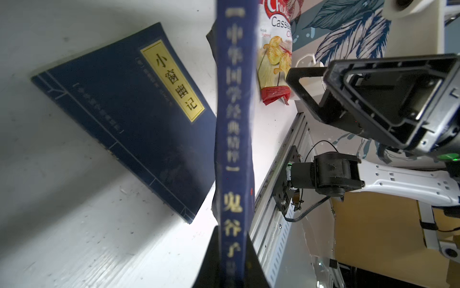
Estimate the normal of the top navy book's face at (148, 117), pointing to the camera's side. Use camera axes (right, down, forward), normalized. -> x=0.74, y=-0.09, z=-0.67
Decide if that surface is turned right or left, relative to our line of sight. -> right
